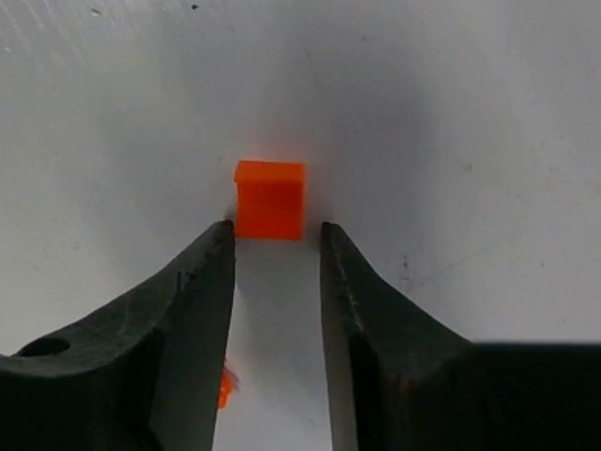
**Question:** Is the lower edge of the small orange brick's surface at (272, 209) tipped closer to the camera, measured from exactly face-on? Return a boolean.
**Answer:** False

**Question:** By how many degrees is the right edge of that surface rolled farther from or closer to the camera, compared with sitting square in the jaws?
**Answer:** Closer by 3°

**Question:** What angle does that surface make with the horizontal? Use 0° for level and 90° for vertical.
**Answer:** 3°

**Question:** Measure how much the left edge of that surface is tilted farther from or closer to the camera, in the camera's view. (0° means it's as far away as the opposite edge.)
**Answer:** Farther by 7°

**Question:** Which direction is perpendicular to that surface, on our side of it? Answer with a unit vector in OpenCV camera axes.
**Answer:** (-0.06, 0.53, -0.85)

